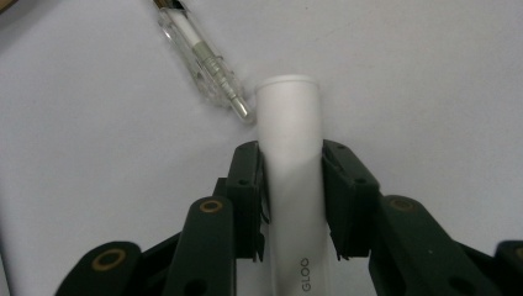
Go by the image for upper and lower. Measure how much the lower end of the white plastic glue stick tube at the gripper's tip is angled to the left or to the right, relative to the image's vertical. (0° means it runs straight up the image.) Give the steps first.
Ends: lower [300, 295]; upper [285, 76]
Result: 4° to the right
